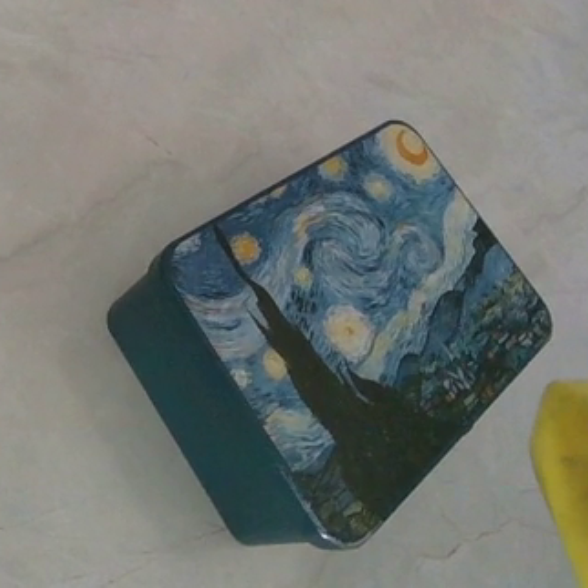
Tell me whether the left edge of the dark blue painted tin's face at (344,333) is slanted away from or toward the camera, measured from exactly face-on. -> Toward the camera.
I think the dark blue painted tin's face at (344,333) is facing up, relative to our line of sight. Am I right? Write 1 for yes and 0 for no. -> 1
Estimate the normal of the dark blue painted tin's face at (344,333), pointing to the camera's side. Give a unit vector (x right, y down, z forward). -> x=0.52, y=-0.31, z=-0.80
